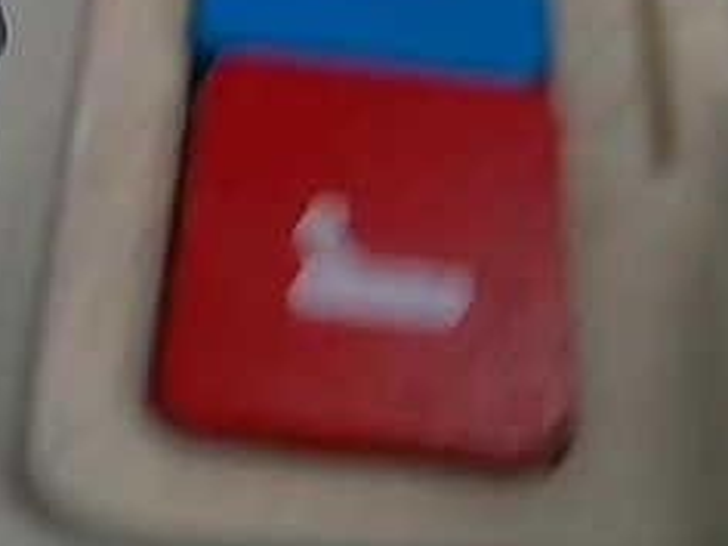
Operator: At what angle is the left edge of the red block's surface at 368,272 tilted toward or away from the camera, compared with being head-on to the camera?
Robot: 9° toward
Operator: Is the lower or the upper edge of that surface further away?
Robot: upper
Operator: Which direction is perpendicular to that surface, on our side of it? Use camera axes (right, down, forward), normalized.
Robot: x=0.14, y=-0.28, z=-0.95
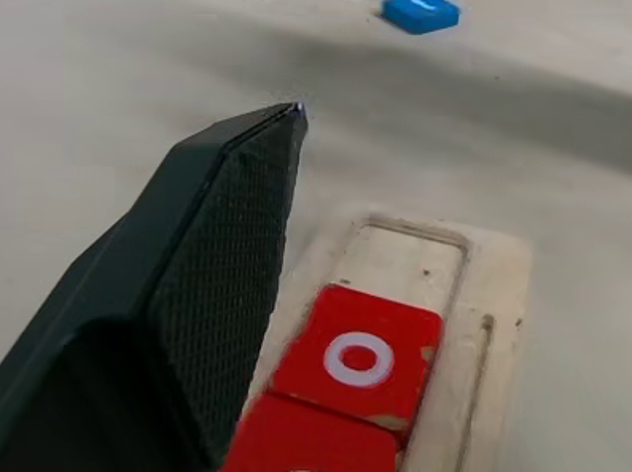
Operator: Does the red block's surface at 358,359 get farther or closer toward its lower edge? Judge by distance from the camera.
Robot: closer
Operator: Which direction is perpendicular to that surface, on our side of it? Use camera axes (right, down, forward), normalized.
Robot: x=0.03, y=-0.75, z=-0.66
